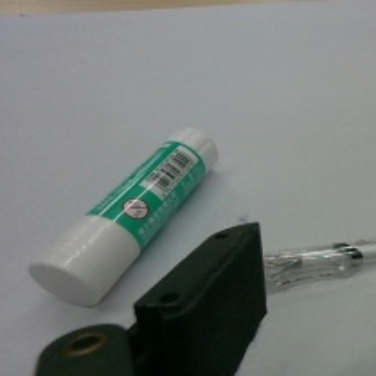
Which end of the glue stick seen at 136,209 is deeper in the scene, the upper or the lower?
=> The upper end
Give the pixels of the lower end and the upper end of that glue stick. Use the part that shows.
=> 54,294 and 206,137
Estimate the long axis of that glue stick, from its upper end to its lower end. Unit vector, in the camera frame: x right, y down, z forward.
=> x=-0.51, y=0.63, z=-0.59
